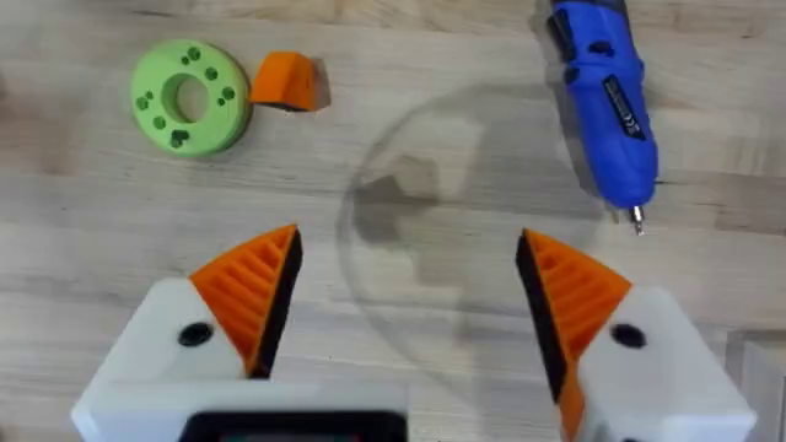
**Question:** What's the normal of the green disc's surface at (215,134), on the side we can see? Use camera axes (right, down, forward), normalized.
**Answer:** (-0.06, 0.18, -0.98)

